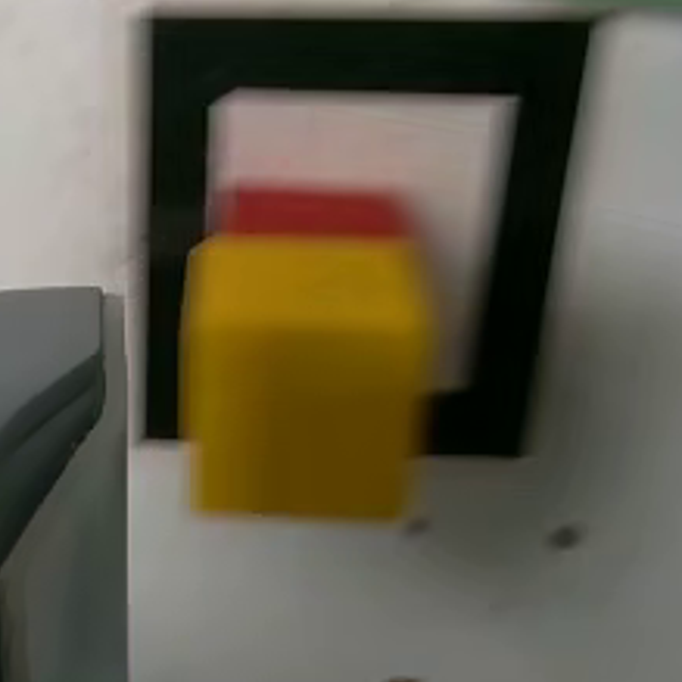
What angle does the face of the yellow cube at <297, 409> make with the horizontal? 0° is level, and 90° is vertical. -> 1 degree.
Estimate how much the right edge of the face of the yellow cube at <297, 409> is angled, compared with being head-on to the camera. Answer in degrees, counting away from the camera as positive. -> 3
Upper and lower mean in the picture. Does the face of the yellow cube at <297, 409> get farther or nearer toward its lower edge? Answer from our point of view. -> Farther.
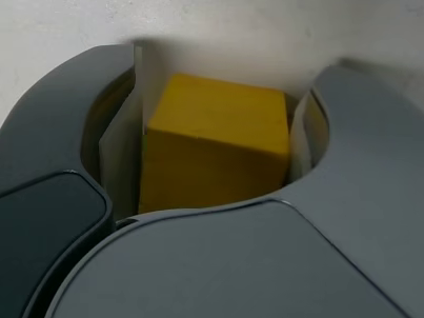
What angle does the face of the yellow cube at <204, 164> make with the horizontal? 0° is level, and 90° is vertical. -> 5 degrees.
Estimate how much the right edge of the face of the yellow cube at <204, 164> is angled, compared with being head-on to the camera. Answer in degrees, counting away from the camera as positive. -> -7
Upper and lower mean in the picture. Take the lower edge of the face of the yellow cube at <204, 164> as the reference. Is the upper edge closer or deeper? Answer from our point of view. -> Closer.
